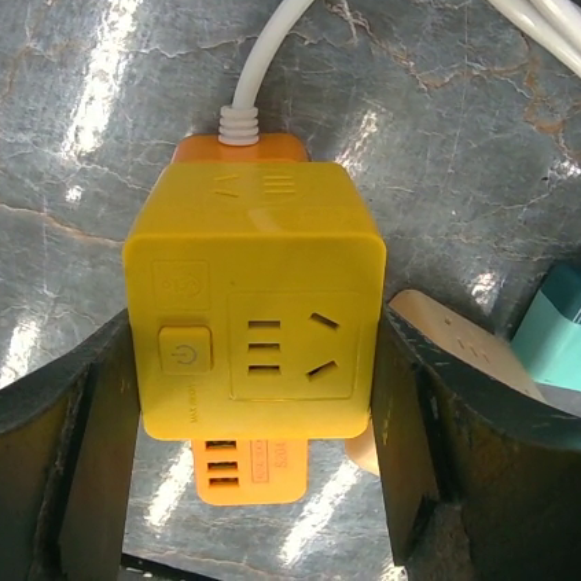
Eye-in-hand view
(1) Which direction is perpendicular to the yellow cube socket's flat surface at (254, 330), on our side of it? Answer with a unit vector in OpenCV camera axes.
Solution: x=0.04, y=0.44, z=-0.90
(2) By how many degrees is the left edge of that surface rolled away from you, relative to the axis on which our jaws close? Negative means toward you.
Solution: 0
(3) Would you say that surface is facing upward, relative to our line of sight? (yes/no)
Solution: no
